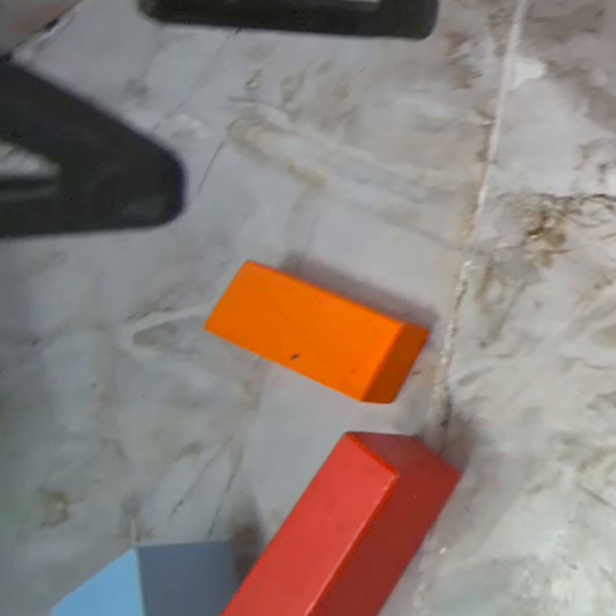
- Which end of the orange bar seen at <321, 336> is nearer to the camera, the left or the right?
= Right
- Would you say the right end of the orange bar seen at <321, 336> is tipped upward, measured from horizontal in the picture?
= No
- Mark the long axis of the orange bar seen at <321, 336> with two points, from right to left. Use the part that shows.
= <410, 376> and <219, 291>
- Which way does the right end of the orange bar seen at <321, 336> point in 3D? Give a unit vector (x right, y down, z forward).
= [0.55, 0.33, -0.77]
